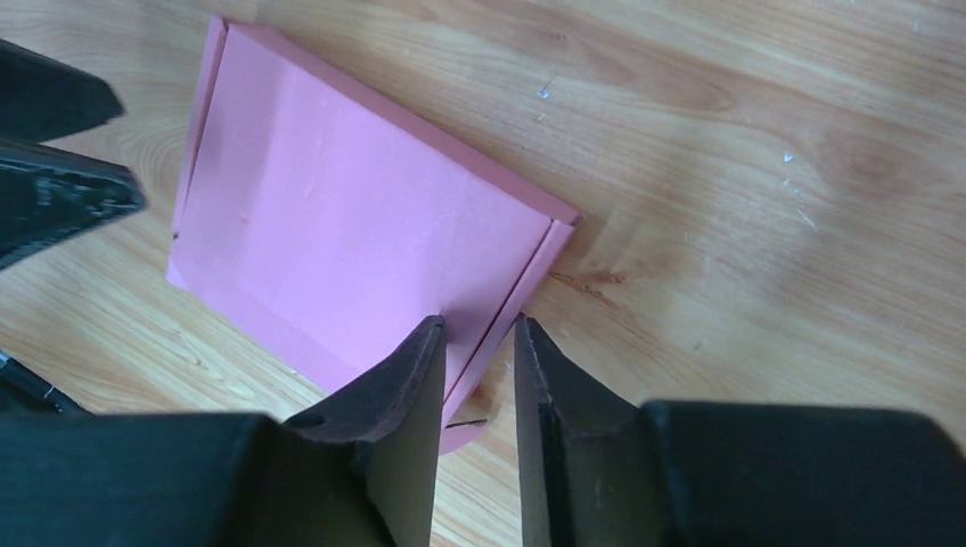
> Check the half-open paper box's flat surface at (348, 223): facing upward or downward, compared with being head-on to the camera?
down
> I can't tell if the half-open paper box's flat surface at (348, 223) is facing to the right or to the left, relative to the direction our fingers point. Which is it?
left
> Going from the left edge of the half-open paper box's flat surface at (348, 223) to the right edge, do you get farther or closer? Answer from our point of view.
closer
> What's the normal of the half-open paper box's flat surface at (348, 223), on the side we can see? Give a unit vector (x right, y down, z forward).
x=-0.32, y=0.22, z=-0.92
